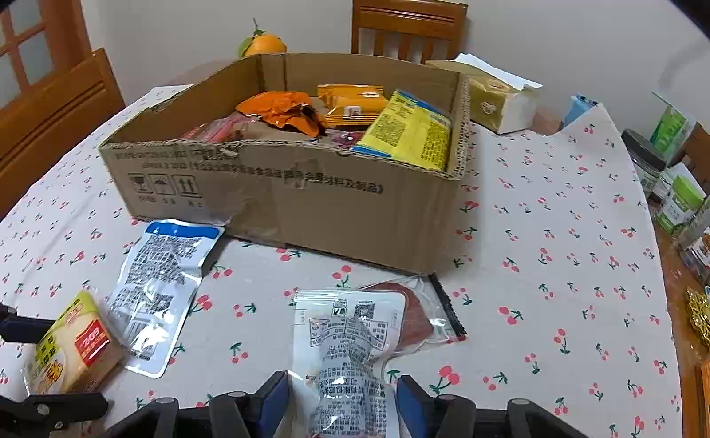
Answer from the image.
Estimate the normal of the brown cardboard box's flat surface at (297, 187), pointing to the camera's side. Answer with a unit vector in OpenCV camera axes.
[-0.26, 0.64, -0.73]

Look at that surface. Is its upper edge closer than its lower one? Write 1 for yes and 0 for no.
1

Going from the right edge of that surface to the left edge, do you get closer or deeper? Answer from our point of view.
Deeper.

